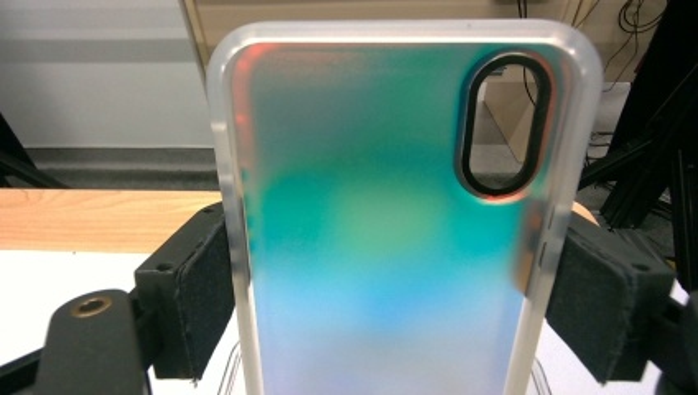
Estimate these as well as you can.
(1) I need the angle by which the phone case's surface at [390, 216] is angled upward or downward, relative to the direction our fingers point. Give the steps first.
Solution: Normal (right, down, forward): [-0.01, 0.38, -0.92]
Fingers: [-0.01, -0.30, 0.96]
Result: down by 5°
